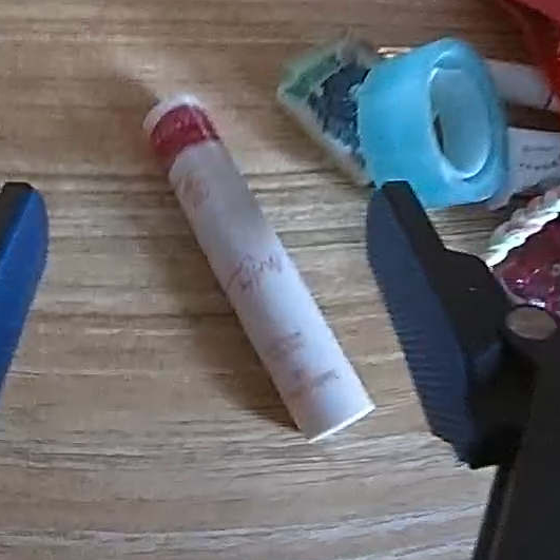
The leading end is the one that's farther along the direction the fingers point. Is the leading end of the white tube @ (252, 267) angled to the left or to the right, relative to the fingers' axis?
Left
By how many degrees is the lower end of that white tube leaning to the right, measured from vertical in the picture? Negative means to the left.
28
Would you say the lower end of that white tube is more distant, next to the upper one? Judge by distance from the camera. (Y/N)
N
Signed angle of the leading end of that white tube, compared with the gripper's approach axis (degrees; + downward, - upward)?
-33
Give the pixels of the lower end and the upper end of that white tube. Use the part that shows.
(341, 430) and (165, 100)
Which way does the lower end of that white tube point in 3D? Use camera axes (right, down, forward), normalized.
x=0.46, y=0.85, z=-0.26
